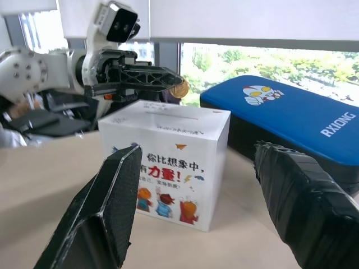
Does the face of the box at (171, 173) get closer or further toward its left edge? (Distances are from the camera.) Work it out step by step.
Normal (right, down, forward): (-0.34, 0.32, -0.88)
Result: Further
